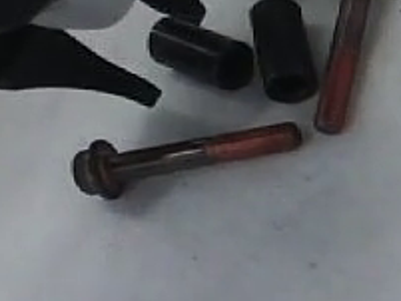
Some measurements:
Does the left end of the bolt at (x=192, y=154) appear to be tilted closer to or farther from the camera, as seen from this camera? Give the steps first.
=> Ends: left (x=73, y=177); right (x=301, y=133)
Axis, right to left (right, down, forward): x=-0.90, y=0.20, z=0.40
Result: farther
